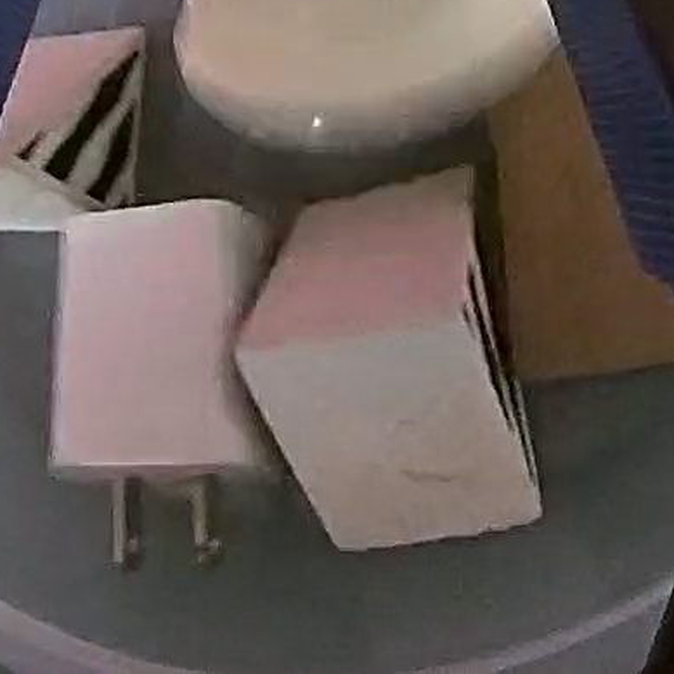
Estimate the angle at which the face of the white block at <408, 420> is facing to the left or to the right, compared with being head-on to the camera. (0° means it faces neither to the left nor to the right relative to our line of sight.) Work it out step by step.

Normal (right, down, forward): (-0.14, 0.55, -0.83)
Result: 6° to the left.

